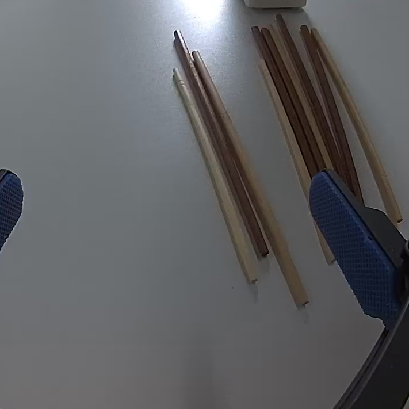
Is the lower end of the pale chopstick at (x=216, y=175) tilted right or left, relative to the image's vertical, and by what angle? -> Right by 20°
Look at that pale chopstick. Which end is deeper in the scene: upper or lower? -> The upper end
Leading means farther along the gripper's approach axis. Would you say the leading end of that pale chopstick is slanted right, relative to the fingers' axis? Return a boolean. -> False
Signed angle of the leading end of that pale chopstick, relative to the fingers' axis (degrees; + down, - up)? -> -22
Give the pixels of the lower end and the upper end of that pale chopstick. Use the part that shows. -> (x=255, y=282) and (x=176, y=68)
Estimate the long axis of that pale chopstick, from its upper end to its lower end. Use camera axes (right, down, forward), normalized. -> x=0.26, y=0.82, z=-0.51
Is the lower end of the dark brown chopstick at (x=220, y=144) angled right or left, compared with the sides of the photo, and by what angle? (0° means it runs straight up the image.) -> Right by 22°
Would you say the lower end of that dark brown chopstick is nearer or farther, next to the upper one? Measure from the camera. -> Nearer
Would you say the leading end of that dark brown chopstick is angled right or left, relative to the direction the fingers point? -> Left
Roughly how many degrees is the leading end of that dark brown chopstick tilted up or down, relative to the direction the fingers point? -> Up by 21°
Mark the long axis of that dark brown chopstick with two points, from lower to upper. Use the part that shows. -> (x=264, y=256) and (x=173, y=31)
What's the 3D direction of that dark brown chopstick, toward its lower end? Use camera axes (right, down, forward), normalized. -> x=0.25, y=0.82, z=-0.52
